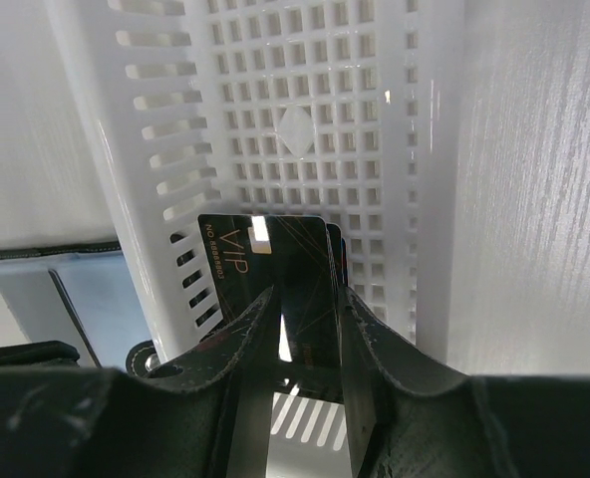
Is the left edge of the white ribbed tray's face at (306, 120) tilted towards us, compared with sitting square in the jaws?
no

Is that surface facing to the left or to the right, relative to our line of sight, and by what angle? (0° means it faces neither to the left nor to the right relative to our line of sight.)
left by 23°

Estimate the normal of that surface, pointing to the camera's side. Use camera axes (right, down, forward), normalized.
x=-0.40, y=0.39, z=-0.83

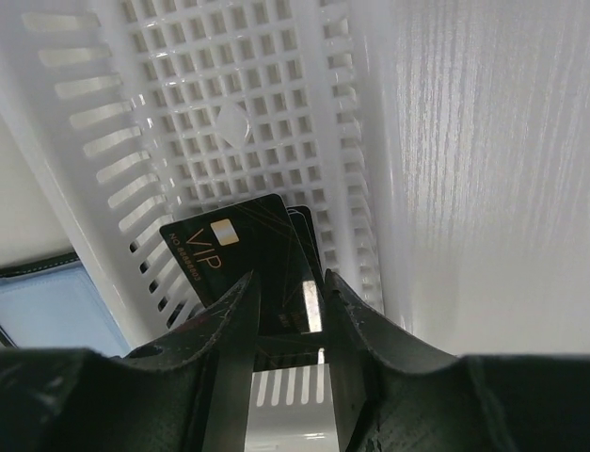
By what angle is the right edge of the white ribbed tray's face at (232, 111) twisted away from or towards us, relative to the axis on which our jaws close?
towards by 4°

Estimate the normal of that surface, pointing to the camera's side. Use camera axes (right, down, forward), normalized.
x=-0.08, y=0.45, z=-0.89

